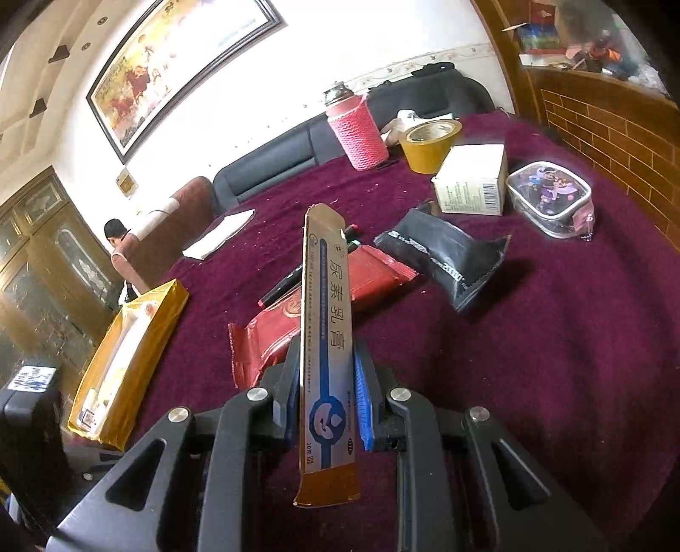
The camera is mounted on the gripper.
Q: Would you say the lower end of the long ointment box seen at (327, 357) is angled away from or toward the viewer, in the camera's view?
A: toward
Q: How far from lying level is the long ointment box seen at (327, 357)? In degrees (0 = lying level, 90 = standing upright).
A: 15°
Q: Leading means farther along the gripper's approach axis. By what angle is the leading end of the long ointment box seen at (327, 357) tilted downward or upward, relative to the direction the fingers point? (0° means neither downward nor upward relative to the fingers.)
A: up by 42°
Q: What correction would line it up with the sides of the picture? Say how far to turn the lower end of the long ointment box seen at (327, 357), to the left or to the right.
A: turn it left by 1°
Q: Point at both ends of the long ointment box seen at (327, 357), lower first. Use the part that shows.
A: (329, 507) and (325, 203)
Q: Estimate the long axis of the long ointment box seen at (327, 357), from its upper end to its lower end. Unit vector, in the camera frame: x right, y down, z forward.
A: [0.04, 0.82, -0.57]
